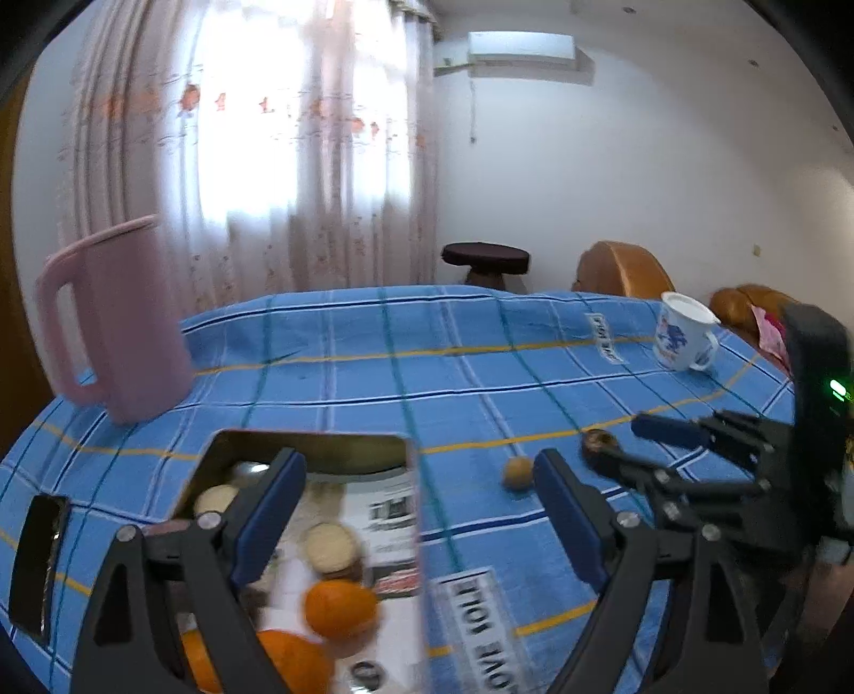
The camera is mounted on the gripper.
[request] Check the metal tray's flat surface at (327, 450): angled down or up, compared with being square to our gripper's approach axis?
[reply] Down.
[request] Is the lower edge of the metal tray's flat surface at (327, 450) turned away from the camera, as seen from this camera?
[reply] Yes.
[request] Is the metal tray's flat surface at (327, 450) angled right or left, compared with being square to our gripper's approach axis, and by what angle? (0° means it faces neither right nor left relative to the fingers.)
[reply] 1 degree right.
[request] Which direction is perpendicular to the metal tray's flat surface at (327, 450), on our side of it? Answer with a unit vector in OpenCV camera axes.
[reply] (0.05, 0.49, -0.87)
